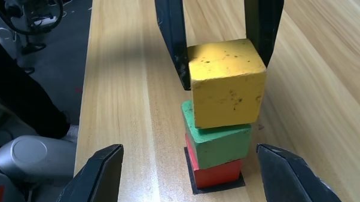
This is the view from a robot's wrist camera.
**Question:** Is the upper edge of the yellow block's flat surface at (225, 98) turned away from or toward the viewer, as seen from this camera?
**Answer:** Toward the viewer.

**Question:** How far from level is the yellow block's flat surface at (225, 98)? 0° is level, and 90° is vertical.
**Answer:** 86 degrees.

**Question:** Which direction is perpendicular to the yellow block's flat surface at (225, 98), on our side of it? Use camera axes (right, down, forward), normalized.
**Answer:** [0.04, 0.65, -0.75]

